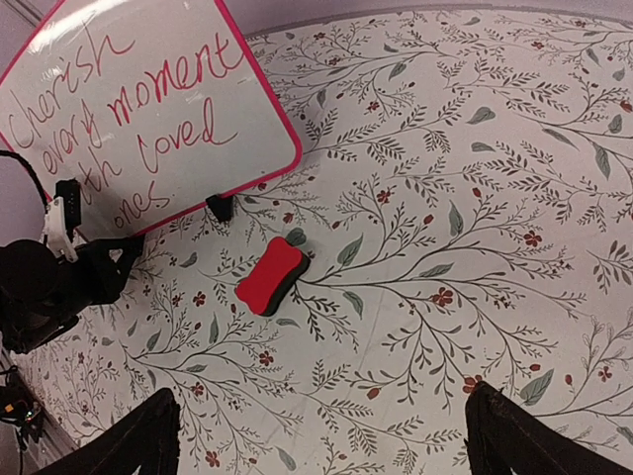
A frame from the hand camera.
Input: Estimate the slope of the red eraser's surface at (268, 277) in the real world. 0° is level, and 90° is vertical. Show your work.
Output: Normal (right, down, forward): [-0.36, -0.34, -0.87]
Up: [-0.37, -0.35, -0.86]
Result: 1 deg.
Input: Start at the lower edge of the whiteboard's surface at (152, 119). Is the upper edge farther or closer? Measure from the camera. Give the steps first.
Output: Normal (right, down, forward): [-0.04, 0.66, -0.75]
Result: Closer.
